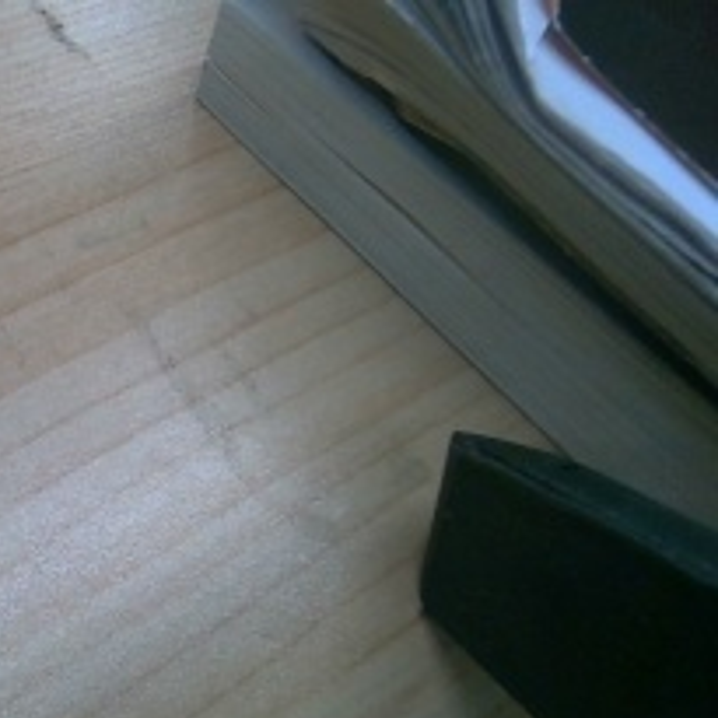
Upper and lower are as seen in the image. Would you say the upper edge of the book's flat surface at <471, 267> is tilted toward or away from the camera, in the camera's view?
Toward the camera
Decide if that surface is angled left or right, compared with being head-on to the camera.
Left
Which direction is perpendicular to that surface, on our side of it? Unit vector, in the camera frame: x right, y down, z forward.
[-0.64, 0.41, -0.65]
